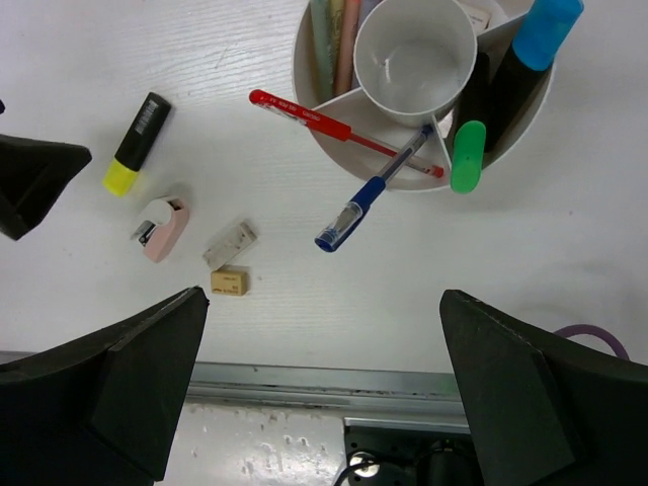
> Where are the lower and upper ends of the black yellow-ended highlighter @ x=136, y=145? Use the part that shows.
x=112, y=193 and x=161, y=97
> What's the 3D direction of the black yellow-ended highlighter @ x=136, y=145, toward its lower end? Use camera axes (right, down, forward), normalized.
x=-0.56, y=0.78, z=0.27
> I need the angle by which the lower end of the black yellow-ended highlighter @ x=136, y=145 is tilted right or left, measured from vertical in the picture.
27° left.
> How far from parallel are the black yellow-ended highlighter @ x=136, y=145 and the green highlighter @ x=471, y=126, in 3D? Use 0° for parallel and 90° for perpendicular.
49°.
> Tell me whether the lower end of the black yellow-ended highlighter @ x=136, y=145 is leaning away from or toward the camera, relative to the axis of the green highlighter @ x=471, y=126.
Away from the camera.
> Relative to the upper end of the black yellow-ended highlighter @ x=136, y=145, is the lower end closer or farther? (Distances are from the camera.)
Farther.
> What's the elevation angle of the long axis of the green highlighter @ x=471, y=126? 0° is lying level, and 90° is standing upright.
47°.
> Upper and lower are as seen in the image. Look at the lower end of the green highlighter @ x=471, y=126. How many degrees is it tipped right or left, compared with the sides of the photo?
8° left.
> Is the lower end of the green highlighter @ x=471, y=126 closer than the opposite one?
Yes.
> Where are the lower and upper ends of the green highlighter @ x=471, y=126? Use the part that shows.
x=462, y=193 and x=481, y=53
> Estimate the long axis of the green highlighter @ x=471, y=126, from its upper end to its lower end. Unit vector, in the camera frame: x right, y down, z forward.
x=-0.28, y=0.81, z=-0.51
